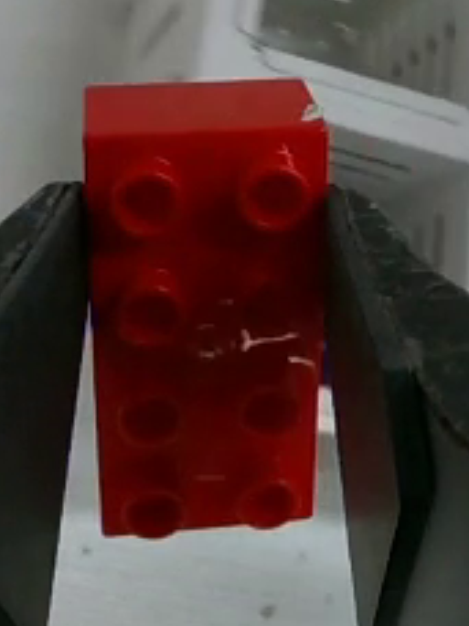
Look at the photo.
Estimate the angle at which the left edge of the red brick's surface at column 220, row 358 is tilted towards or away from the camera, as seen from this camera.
1 degree towards.
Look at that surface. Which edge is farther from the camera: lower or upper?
Lower.
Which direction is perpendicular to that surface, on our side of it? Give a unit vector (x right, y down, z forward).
(0.03, 0.49, -0.87)
